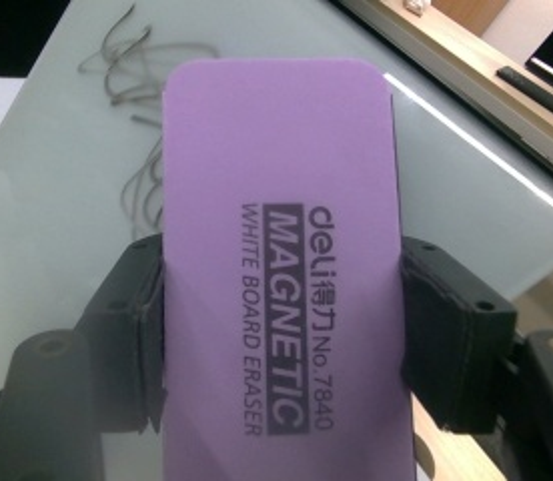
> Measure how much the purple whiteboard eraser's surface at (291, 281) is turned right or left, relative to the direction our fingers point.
left by 2 degrees
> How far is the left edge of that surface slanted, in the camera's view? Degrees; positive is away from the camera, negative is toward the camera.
-5
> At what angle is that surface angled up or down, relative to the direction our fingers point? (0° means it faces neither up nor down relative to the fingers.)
up by 23 degrees
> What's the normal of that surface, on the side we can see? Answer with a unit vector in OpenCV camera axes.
x=0.06, y=-0.09, z=-0.99
